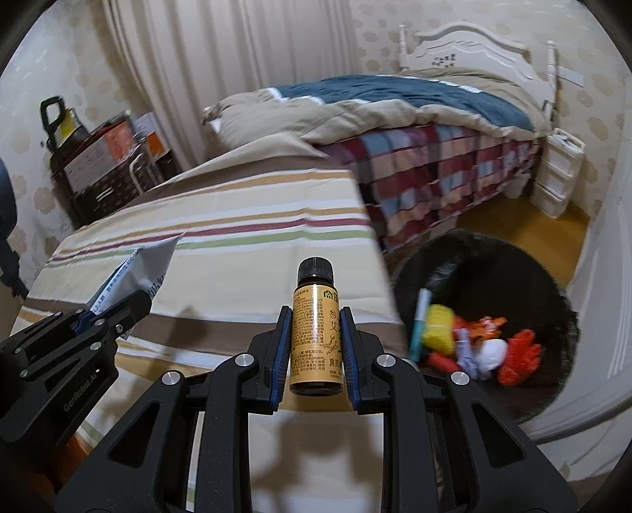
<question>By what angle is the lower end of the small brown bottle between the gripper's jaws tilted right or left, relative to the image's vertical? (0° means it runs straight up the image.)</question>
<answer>right by 1 degree</answer>
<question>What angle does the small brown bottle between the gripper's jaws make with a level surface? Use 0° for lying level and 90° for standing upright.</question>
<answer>0 degrees</answer>
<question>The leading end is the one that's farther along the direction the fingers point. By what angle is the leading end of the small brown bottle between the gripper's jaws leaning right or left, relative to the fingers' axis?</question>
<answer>left by 1 degree</answer>
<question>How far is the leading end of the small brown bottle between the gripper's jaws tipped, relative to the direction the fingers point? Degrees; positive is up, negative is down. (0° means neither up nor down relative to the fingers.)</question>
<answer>31</answer>
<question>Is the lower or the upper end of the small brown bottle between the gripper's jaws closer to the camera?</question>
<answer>the lower end</answer>
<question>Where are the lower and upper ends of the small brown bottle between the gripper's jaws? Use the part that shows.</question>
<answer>(317, 396) and (315, 257)</answer>
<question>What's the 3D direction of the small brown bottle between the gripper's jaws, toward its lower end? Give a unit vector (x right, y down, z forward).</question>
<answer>(0.01, 0.72, -0.69)</answer>
